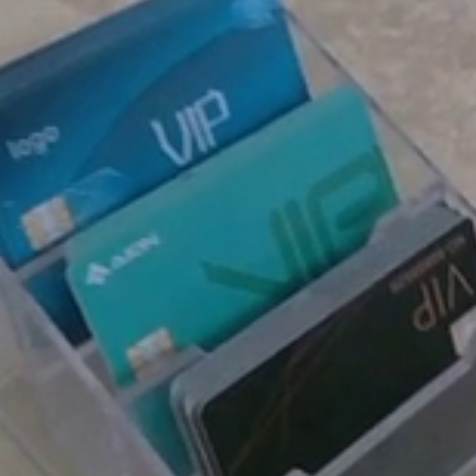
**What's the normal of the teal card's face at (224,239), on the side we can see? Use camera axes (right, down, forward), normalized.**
x=0.56, y=-0.02, z=-0.83

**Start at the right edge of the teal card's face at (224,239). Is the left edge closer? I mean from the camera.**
Yep

